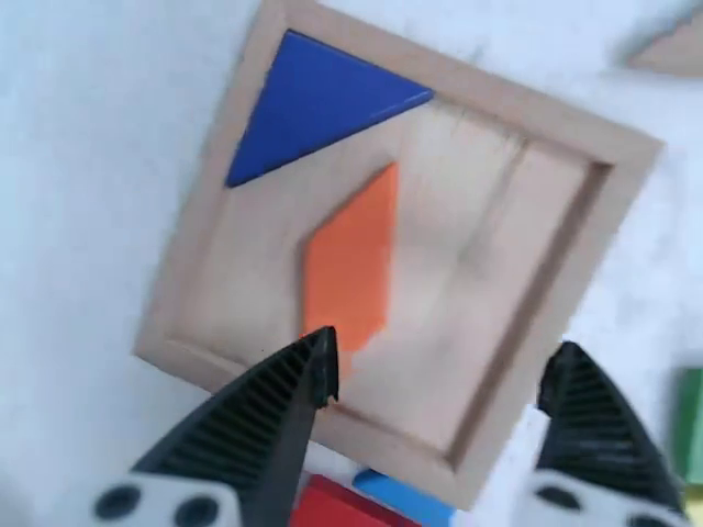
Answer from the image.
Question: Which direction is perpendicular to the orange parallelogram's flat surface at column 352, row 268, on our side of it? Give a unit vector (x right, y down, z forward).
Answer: [-0.16, 0.14, -0.98]

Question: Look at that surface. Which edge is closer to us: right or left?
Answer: right

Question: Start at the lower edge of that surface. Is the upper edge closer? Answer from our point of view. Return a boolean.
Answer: true

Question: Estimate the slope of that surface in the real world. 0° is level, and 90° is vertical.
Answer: 1°

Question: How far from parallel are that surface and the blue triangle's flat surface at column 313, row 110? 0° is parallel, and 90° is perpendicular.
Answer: 2°

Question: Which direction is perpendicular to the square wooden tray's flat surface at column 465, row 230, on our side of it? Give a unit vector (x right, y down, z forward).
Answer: [-0.16, 0.17, -0.97]

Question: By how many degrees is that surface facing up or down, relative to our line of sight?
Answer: down by 6°

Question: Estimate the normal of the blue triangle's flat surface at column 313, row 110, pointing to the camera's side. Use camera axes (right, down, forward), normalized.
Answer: [-0.19, 0.15, -0.97]

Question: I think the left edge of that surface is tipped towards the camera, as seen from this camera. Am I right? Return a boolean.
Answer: false

